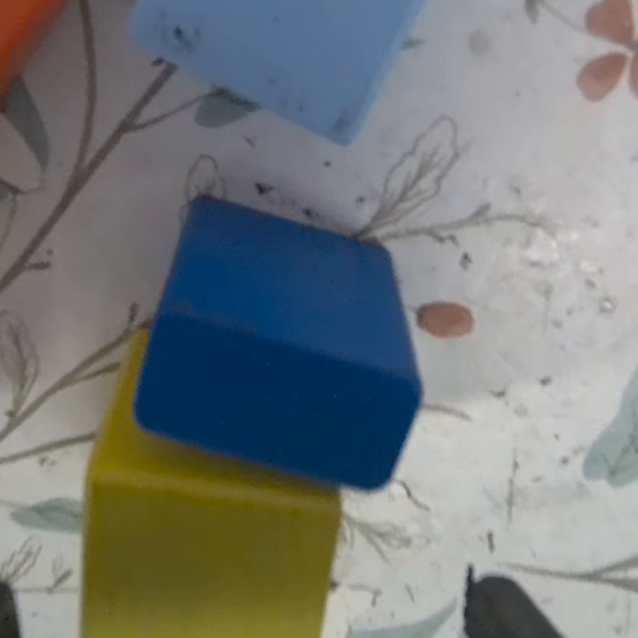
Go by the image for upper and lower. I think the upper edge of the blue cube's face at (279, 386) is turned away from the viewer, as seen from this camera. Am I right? No
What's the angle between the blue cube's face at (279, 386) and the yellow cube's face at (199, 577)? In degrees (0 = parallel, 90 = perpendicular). 3°
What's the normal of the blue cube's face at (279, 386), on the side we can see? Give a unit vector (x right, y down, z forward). x=0.02, y=0.45, z=-0.89
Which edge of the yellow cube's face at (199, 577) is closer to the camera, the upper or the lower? Upper
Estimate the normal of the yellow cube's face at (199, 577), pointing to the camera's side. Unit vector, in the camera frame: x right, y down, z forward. x=0.03, y=0.50, z=-0.87
